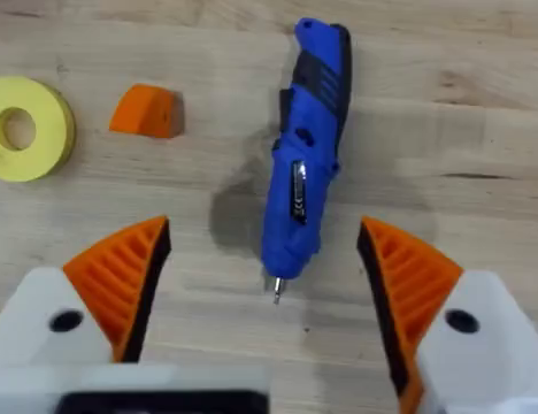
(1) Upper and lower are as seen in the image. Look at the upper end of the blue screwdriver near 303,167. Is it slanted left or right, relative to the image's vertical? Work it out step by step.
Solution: Ends: upper 330,21; lower 279,304
Result: right
